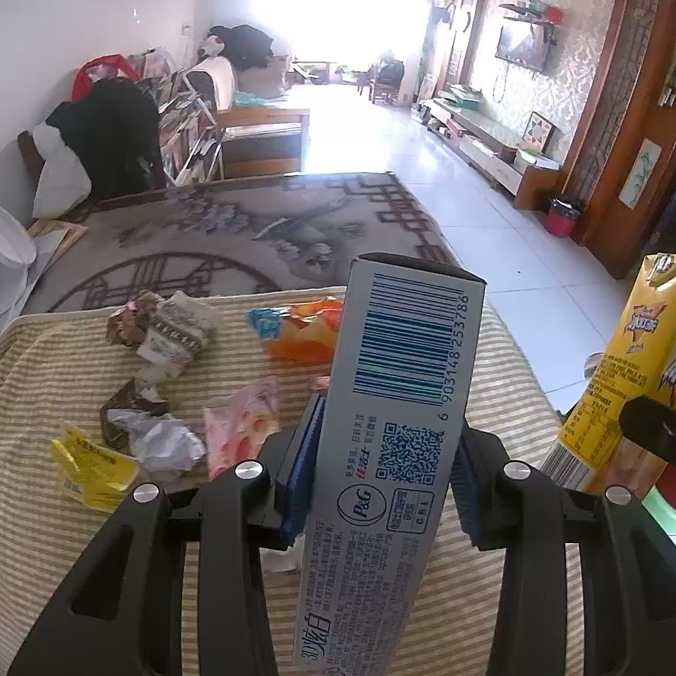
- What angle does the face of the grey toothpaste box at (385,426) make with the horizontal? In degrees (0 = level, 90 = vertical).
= 40°.
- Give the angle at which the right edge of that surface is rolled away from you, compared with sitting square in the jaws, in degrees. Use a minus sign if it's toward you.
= 0
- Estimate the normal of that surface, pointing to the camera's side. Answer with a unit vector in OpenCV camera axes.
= (-0.12, -0.02, -0.99)
